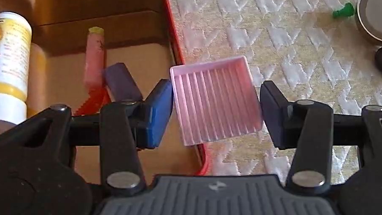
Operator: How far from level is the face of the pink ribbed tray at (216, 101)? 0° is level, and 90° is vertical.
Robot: 12°
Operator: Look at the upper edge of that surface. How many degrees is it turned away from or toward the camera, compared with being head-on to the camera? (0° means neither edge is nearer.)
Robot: Away by 16°
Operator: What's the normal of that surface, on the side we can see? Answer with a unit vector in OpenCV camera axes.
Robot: (-0.10, -0.25, -0.96)
